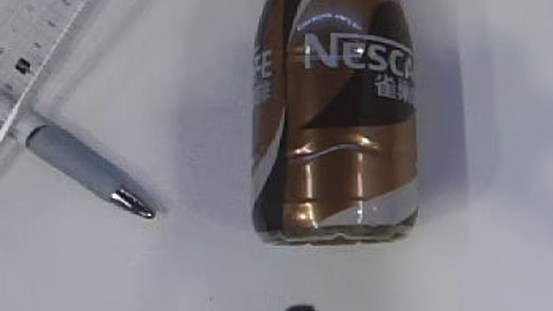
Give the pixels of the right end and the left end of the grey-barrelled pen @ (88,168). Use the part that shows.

(155,215) and (15,117)

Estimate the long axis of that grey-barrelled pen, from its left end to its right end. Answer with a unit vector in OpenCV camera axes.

(0.78, 0.58, -0.24)

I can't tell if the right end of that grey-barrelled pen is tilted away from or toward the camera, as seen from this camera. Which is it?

Toward.

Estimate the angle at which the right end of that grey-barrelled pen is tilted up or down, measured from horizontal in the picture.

Down by 35°.

